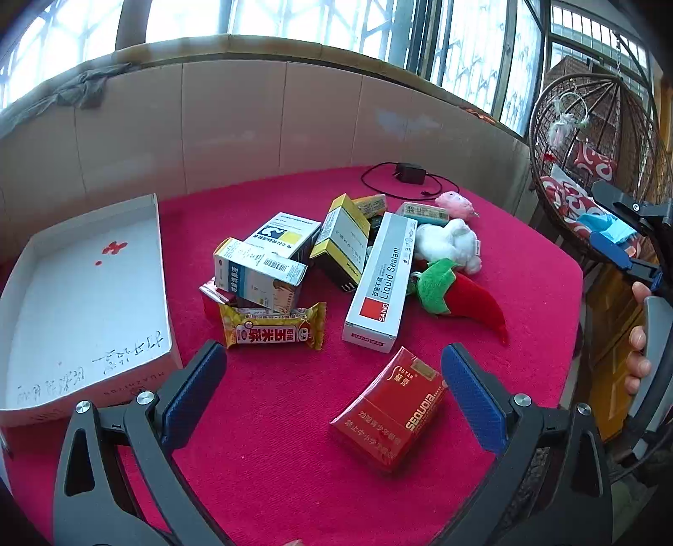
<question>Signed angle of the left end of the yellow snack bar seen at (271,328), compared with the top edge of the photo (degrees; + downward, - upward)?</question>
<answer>-1</answer>
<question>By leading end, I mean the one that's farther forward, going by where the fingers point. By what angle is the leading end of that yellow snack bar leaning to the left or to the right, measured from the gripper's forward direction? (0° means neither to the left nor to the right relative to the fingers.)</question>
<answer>74 degrees right</answer>
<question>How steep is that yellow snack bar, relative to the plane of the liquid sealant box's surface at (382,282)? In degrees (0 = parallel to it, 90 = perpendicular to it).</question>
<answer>11 degrees</answer>
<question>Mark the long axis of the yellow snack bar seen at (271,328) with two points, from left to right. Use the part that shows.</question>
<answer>(217,326) and (326,328)</answer>
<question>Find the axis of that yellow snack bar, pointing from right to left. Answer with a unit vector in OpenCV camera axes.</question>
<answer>(-0.95, -0.05, -0.31)</answer>
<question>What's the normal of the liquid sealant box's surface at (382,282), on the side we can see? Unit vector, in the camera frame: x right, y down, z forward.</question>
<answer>(0.08, -0.69, -0.72)</answer>
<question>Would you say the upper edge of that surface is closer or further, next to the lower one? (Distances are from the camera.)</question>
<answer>further</answer>
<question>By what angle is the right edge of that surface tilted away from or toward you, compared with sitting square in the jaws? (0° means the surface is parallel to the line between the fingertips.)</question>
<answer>3 degrees away</answer>
